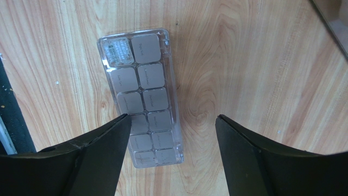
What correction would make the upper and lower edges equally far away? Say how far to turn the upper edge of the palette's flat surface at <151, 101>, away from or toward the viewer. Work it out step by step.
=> Normal (right, down, forward): (0.06, 0.45, -0.89)
Result: turn it 28° away from the viewer
